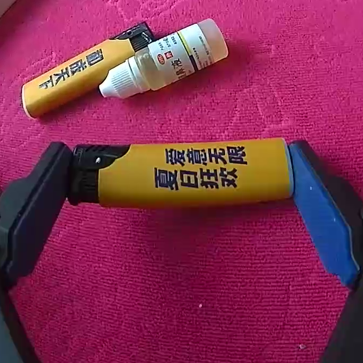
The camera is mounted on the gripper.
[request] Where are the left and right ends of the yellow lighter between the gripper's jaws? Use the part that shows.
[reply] (68, 172) and (292, 169)
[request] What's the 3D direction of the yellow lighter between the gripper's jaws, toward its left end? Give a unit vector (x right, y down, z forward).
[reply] [-1.00, 0.01, 0.03]
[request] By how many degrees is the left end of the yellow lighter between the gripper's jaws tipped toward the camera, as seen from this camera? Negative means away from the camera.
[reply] -2
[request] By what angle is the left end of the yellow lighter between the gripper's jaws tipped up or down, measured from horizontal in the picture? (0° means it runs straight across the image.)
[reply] down by 1°
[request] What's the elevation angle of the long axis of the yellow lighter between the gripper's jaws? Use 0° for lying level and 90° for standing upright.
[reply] 12°
